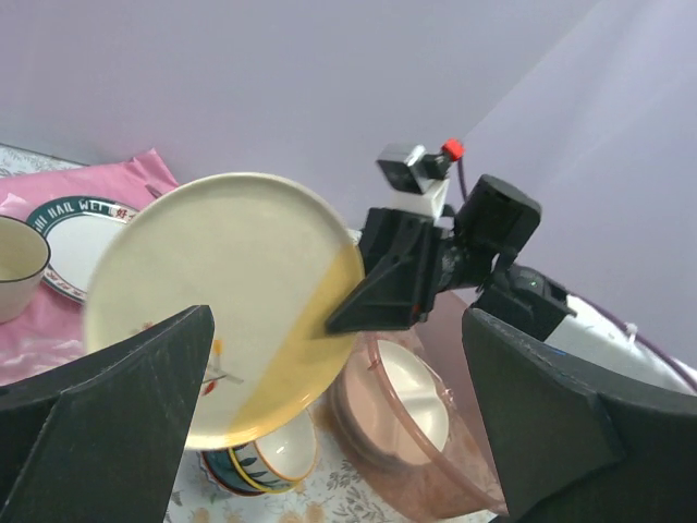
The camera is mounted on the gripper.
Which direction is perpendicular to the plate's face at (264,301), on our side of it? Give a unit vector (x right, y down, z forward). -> x=0.43, y=0.26, z=-0.86
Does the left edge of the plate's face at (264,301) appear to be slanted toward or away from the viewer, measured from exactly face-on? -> toward
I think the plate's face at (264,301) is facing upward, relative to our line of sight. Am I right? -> no
